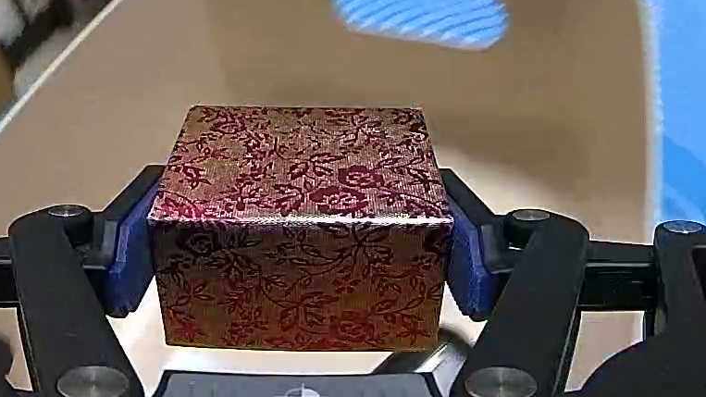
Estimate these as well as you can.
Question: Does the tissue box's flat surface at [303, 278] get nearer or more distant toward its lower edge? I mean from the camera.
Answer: More distant.

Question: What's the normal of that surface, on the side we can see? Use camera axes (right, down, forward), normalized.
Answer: x=0.04, y=0.53, z=-0.85

